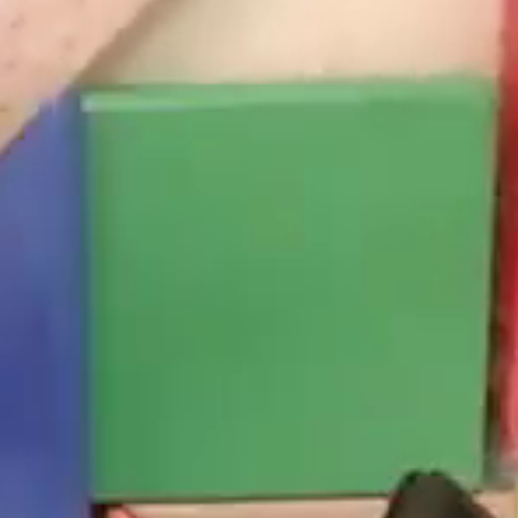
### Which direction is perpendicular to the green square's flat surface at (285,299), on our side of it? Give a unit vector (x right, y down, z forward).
x=0.17, y=0.19, z=-0.97

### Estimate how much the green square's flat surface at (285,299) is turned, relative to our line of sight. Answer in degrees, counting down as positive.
13

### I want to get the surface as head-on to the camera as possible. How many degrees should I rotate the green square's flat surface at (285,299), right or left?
Turn it 11 deg left.

